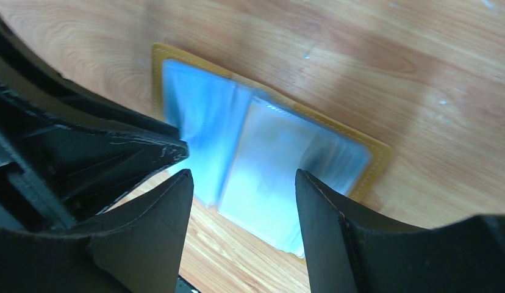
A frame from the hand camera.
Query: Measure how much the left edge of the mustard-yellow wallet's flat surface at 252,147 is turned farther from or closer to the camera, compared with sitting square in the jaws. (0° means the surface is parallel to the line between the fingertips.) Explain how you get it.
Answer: Normal (right, down, forward): (-0.42, 0.32, -0.85)
Line between the fingertips: (1.00, -0.01, 0.02)
Result: Farther by 26 degrees.
